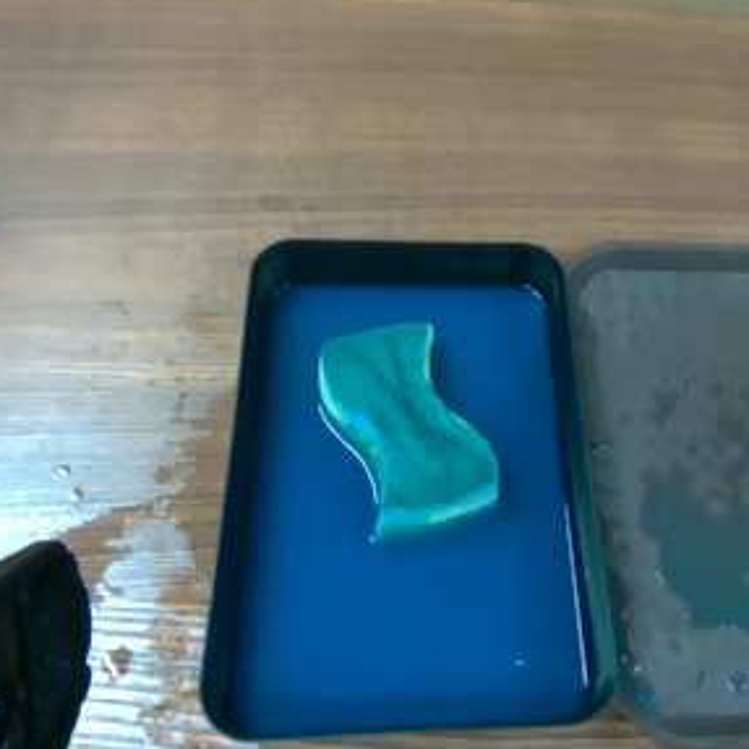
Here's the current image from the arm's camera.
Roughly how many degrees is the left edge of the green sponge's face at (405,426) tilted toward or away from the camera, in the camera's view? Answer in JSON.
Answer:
{"direction": "none", "degrees": 0}
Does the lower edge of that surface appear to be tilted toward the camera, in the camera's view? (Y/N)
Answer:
Y
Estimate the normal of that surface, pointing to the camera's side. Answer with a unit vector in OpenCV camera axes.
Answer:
(-0.03, -0.43, -0.90)
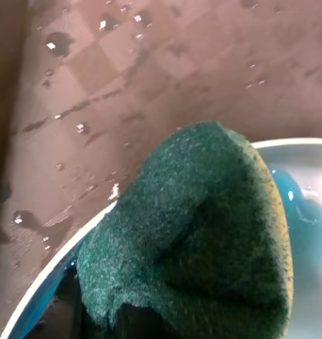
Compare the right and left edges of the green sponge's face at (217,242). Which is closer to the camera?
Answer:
The left edge.
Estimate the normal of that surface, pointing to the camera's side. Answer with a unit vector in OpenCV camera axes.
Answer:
(0.23, 0.00, -0.97)
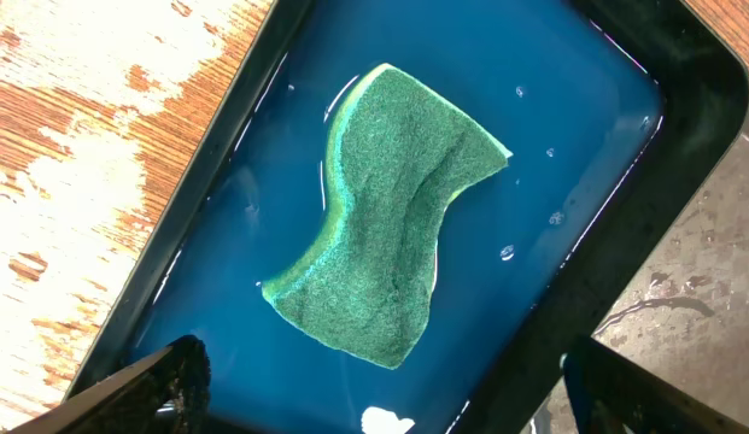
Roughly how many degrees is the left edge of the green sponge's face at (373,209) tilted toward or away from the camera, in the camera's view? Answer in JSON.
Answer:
{"direction": "toward", "degrees": 7}
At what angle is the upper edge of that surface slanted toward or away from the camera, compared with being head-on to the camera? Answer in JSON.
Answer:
{"direction": "toward", "degrees": 15}
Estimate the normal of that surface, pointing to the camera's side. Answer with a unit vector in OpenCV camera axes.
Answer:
(0.12, 0.27, -0.95)
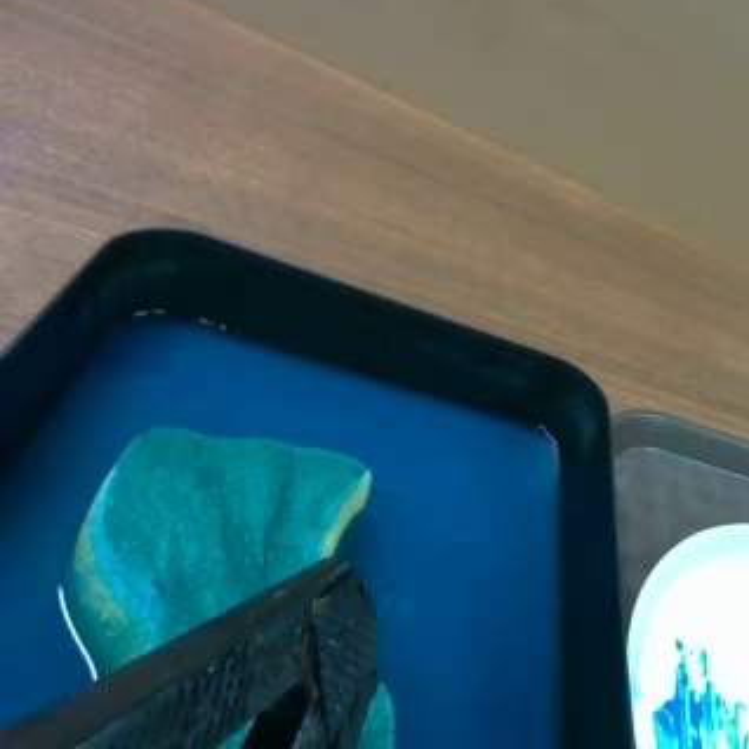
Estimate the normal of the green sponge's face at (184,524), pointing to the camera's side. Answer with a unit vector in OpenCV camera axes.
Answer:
(0.25, -0.67, -0.70)
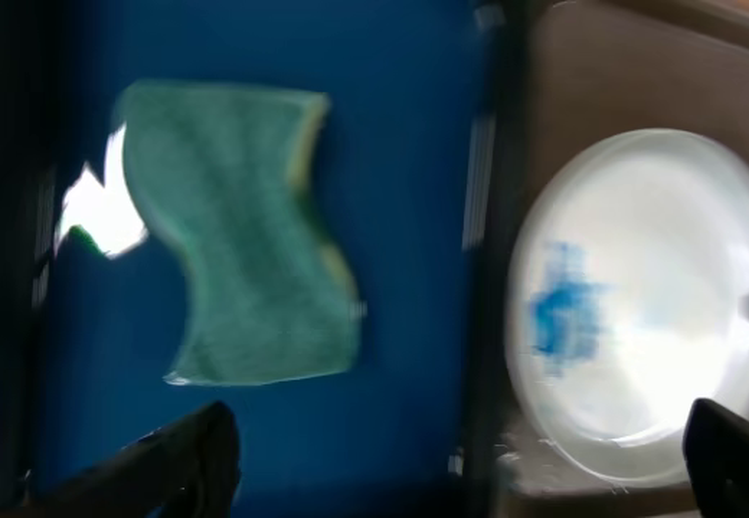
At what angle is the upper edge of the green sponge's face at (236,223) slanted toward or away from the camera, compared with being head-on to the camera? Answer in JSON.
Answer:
{"direction": "none", "degrees": 0}
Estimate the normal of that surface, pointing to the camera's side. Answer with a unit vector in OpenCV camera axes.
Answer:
(0.13, 0.08, -0.99)
